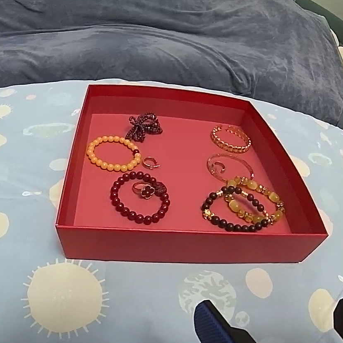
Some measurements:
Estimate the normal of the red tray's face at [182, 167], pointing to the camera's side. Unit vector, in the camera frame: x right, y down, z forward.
x=0.17, y=-0.74, z=-0.66
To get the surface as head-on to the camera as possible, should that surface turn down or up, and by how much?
turn it down by 49°
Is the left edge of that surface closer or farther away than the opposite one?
closer
